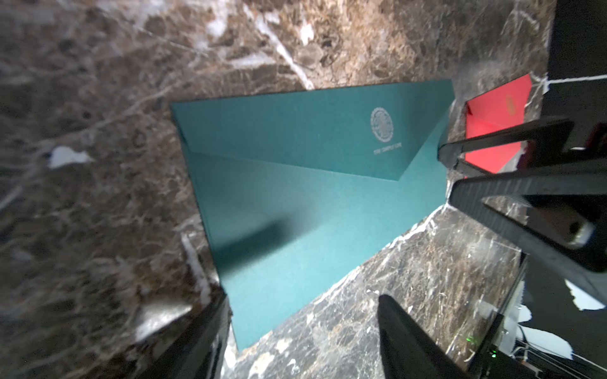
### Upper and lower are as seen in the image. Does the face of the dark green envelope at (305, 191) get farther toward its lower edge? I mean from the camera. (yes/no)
Yes.

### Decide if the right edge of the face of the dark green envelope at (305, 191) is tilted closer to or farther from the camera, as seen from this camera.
Farther.

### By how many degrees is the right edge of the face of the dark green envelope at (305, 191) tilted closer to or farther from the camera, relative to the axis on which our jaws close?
34° farther.

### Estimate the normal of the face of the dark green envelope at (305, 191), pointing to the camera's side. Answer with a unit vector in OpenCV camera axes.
[0.58, 0.18, -0.80]

